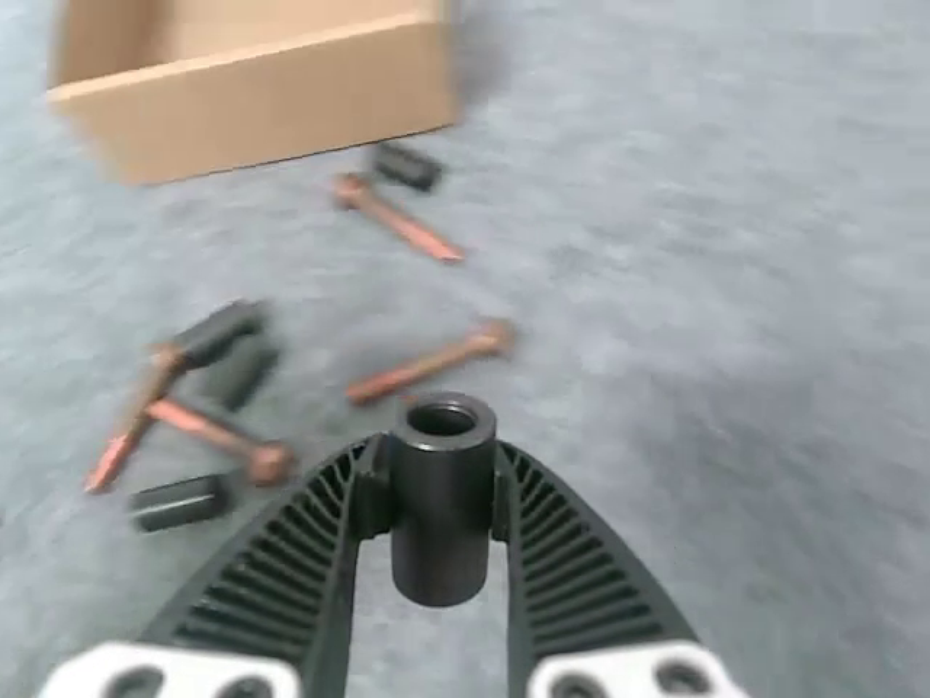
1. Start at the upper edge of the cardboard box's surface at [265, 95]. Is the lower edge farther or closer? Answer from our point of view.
Farther
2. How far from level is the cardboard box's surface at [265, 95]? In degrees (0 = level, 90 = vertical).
88°
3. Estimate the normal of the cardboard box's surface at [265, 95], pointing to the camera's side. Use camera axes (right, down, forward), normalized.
x=0.12, y=0.90, z=-0.41
